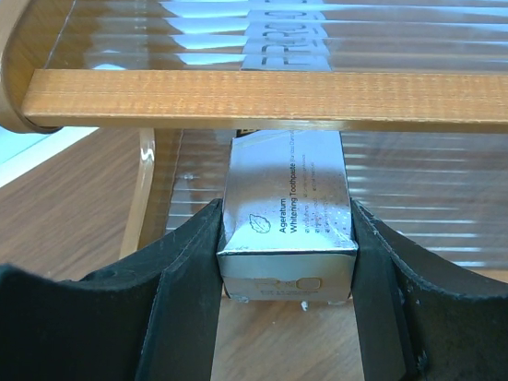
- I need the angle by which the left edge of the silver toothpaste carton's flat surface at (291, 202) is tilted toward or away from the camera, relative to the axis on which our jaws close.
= 0 degrees
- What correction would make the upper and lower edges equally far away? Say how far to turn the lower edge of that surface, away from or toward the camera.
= turn it 28 degrees away from the camera
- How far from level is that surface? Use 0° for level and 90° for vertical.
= 7 degrees
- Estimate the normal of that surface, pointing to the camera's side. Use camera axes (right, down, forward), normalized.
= [-0.09, -0.50, -0.86]
